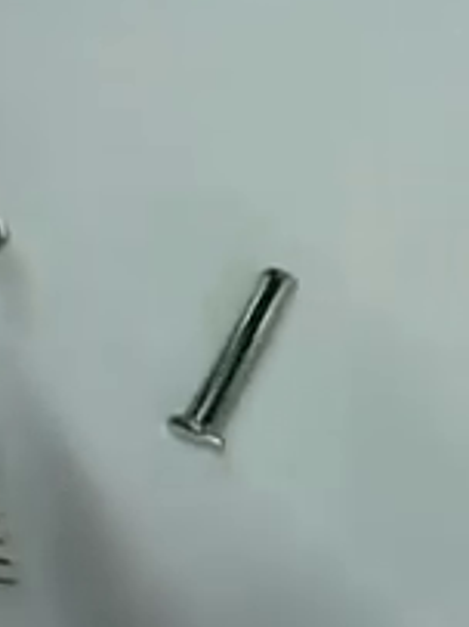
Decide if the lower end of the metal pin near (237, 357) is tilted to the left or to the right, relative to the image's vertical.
to the left
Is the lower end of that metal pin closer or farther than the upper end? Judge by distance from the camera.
closer
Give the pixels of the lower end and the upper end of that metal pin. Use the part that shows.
(190, 441) and (283, 270)
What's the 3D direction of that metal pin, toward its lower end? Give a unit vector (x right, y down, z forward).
(-0.43, 0.83, -0.36)
